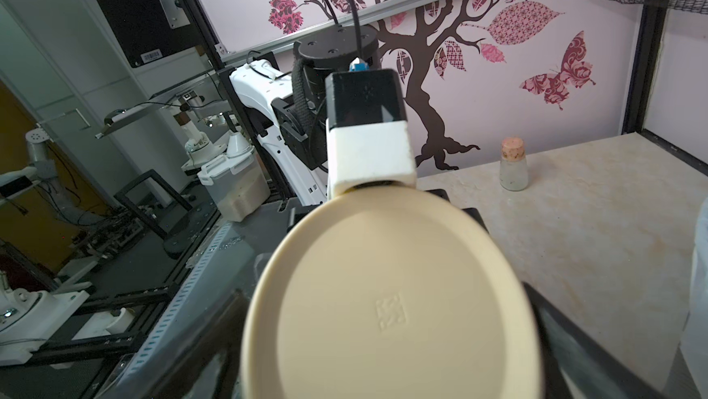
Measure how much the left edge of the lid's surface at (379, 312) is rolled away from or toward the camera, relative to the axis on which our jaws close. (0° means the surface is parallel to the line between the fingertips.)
away by 3°

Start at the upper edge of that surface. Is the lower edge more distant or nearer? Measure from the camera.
nearer

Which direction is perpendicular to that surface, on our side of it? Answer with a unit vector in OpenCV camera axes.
x=-0.12, y=-0.52, z=-0.84

